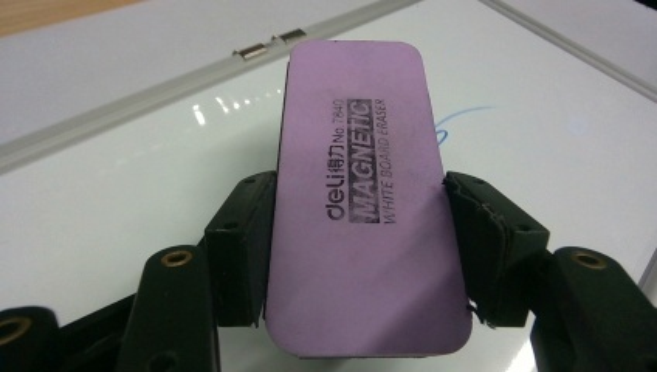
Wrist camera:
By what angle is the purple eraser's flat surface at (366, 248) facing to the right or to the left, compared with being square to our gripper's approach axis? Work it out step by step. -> Normal (right, down, forward): (0.03, -0.39, -0.92)
Fingers: (0.00, -0.30, 0.95)
Result: 2 deg right
